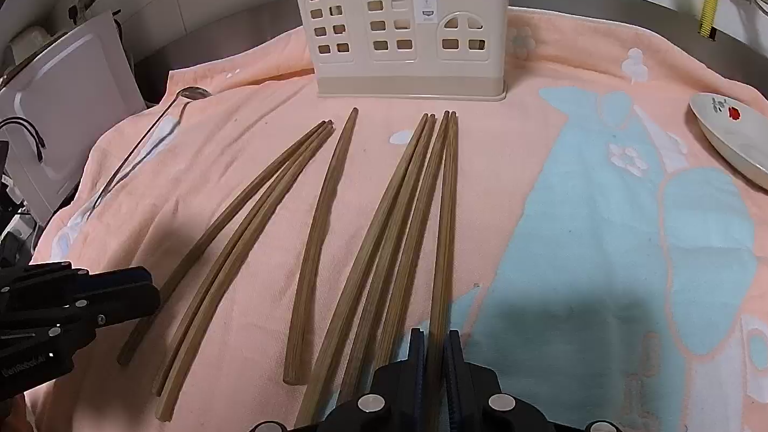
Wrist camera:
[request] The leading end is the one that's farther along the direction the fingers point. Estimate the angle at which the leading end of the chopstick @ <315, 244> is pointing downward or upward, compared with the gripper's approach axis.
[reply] 36 deg up
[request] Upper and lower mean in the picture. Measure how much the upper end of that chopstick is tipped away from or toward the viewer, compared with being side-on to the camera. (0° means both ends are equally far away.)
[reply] 49 deg away
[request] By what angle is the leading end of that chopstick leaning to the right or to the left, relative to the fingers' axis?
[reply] 3 deg left
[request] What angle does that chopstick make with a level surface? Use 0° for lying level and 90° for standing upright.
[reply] 0 deg
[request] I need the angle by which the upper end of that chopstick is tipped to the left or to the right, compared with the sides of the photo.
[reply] 13 deg right
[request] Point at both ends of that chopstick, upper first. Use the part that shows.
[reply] <355, 108> and <290, 384>
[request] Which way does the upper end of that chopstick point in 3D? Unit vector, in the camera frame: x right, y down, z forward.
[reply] [0.05, -0.69, 0.72]
